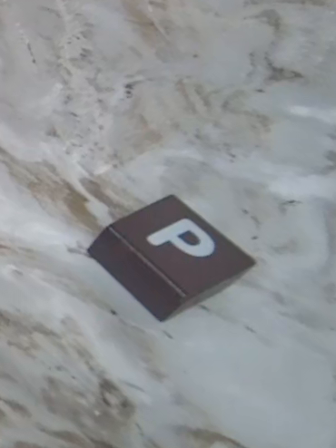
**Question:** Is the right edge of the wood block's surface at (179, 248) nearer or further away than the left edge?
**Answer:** further away

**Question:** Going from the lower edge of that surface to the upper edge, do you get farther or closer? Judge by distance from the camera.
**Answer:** farther

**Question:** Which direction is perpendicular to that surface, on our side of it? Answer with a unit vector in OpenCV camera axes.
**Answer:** x=0.46, y=-0.59, z=-0.66

